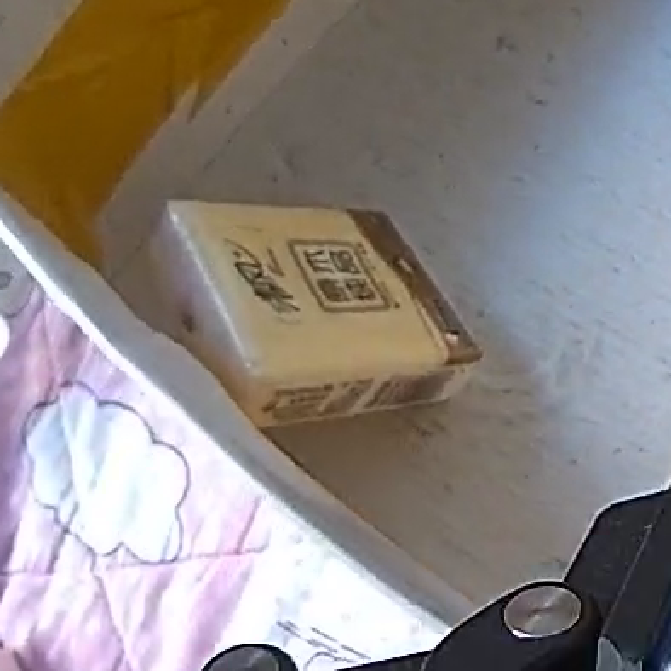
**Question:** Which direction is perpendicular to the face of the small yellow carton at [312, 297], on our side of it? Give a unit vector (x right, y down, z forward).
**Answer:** x=0.43, y=-0.65, z=-0.63

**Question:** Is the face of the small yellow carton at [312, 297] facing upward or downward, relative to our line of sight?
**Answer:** Upward.

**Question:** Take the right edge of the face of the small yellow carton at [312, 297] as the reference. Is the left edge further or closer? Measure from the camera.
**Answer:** Closer.

